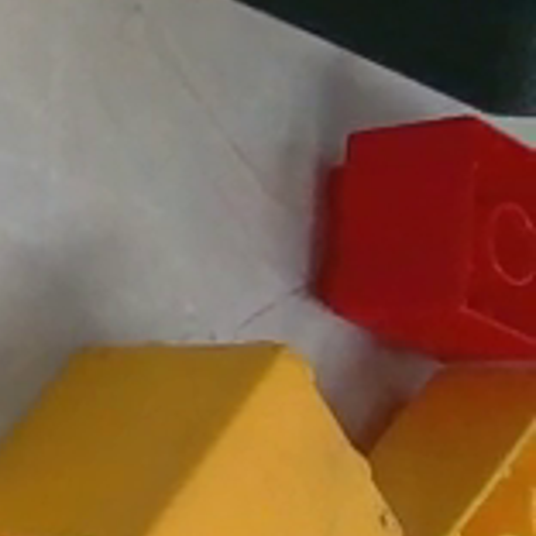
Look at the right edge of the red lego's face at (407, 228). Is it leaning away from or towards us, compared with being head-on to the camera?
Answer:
towards
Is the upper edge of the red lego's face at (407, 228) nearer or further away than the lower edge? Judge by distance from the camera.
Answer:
further away
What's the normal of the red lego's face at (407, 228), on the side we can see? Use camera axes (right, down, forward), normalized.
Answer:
[-0.58, -0.29, -0.76]
